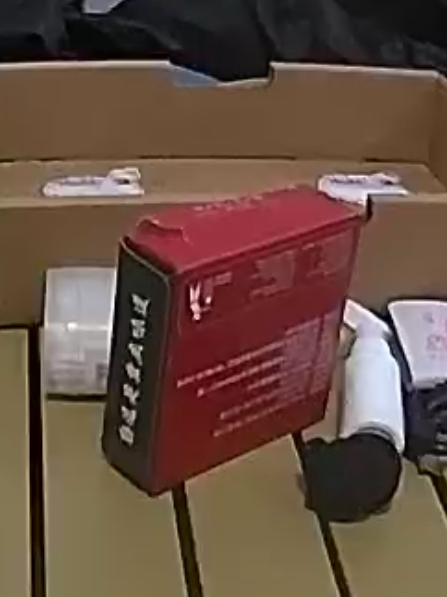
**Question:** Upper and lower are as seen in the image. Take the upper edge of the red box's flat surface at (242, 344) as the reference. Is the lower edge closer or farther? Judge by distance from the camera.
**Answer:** farther

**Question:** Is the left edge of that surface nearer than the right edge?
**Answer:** yes

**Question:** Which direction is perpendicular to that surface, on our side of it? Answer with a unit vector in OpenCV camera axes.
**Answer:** x=0.66, y=0.44, z=-0.61

